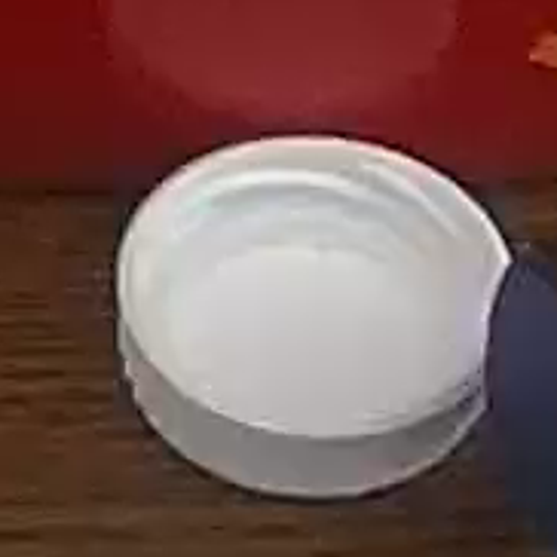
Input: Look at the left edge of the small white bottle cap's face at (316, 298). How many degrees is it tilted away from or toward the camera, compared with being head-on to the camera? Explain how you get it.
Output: Normal (right, down, forward): x=0.08, y=-0.51, z=-0.86
Result: Toward the camera by 6 degrees
